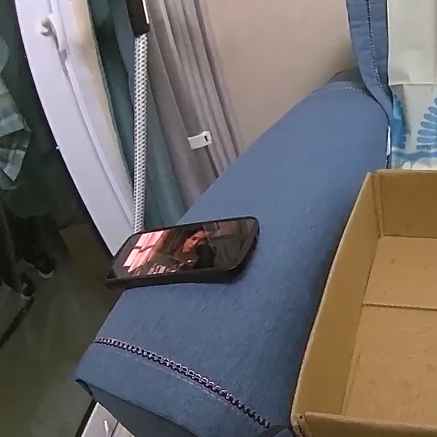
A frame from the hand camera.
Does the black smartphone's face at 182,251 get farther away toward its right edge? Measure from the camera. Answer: no
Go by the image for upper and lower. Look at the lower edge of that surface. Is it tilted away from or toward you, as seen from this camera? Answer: toward
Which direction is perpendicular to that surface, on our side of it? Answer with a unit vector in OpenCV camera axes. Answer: (-0.30, -0.81, -0.51)
